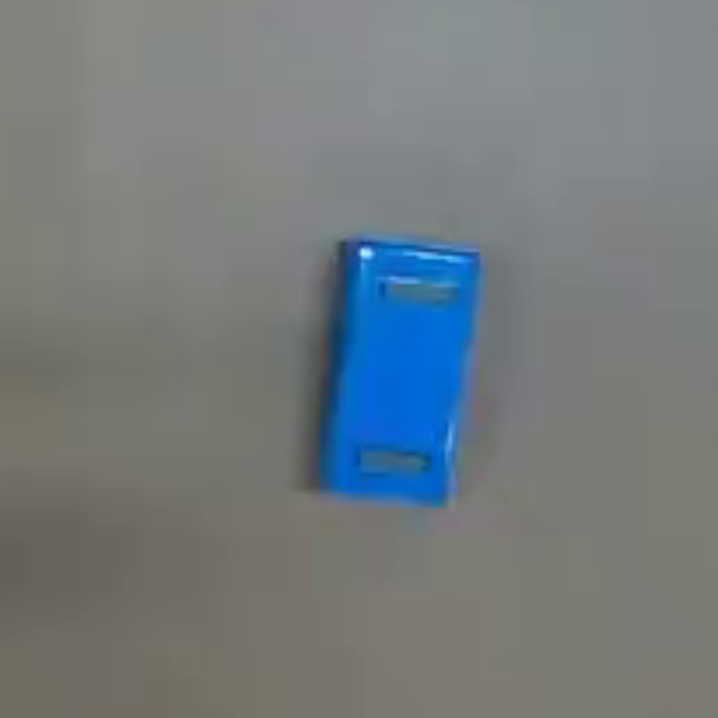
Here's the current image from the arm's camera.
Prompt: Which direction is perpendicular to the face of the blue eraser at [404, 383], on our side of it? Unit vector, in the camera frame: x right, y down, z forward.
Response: x=0.13, y=0.18, z=-0.98

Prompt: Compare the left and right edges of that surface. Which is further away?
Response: the right edge

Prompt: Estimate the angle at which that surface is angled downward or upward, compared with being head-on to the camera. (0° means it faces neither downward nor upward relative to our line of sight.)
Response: downward by 11°

